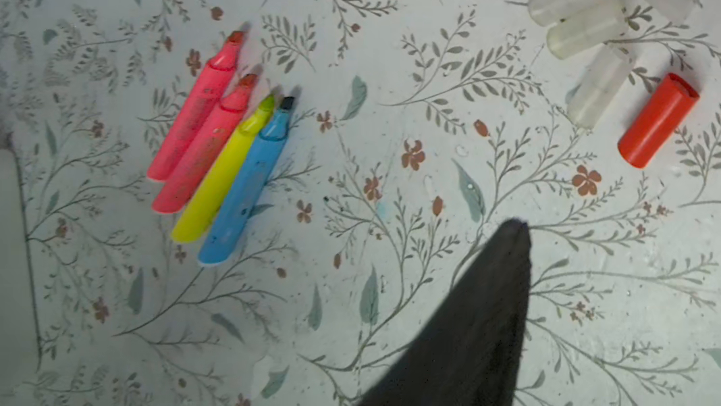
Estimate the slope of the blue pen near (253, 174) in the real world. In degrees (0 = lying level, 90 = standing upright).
1°.

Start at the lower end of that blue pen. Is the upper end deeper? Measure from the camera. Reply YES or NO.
NO

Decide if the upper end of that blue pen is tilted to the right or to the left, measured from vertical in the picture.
Right.

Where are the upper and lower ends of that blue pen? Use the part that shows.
(292, 96) and (208, 265)

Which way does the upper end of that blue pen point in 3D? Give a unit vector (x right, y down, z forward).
x=0.31, y=-0.67, z=-0.67

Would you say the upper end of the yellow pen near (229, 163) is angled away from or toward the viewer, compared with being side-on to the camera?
Toward.

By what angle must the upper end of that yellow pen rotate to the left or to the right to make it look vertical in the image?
Turn it 31° left.

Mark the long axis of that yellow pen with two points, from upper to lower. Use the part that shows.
(270, 93) and (181, 243)

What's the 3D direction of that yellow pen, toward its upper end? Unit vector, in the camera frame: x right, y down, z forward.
x=0.36, y=-0.58, z=-0.73

